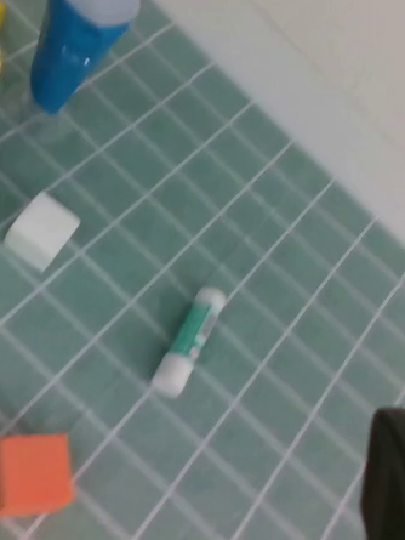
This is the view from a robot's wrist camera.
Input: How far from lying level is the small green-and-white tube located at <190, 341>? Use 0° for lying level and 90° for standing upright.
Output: 1°
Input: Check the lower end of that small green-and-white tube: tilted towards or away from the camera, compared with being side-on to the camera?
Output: Towards the camera
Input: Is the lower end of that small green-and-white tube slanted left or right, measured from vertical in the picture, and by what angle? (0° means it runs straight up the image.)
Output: 27° left
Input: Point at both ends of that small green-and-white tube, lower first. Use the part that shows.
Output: <163, 393> and <216, 288>
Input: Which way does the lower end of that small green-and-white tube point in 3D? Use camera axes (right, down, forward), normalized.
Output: (-0.36, 0.67, -0.65)
